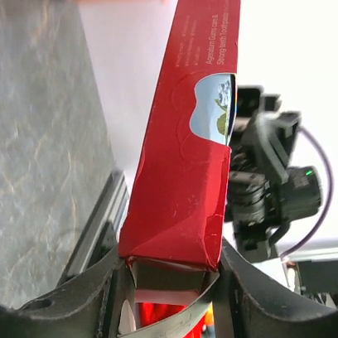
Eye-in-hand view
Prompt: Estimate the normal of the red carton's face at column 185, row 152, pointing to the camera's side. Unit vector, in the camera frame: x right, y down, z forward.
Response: x=-0.07, y=-0.56, z=-0.83

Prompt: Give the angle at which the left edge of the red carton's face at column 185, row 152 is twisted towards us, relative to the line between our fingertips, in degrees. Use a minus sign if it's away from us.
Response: -3

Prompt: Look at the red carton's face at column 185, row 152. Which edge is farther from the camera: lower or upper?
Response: upper

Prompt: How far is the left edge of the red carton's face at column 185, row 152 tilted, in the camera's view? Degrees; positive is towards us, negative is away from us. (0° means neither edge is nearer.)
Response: -2

